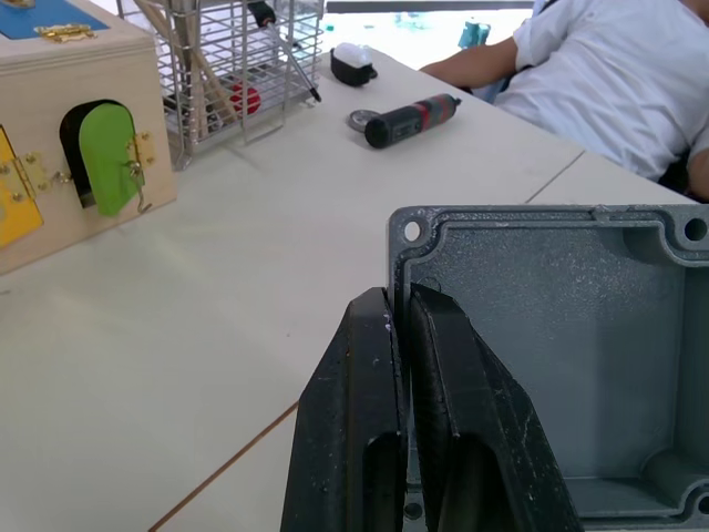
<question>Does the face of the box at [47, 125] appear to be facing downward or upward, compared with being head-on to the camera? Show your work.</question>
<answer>Normal (right, down, forward): [0.79, 0.50, -0.36]
Result: Down.</answer>
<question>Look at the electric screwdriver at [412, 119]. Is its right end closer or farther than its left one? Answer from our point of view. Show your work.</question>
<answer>Ends: right [460, 99]; left [366, 138]
Axis, left to right (right, down, forward): [0.67, -0.45, 0.60]
Result: Farther.</answer>
